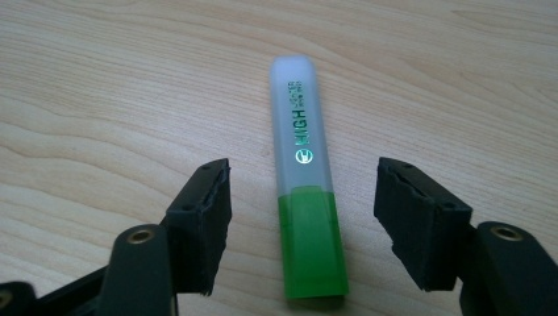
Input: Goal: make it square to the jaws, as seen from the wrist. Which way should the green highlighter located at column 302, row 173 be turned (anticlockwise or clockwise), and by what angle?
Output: Turn it 5° clockwise
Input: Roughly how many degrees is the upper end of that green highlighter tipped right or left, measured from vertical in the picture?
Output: 6° left
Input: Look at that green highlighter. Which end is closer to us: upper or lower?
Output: The lower end
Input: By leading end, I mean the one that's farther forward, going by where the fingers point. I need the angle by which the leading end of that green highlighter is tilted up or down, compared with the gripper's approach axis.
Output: 47° up
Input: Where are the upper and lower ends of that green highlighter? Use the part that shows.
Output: column 289, row 55 and column 315, row 296
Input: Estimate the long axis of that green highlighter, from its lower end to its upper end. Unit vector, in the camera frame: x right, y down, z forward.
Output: (-0.07, -0.90, 0.43)
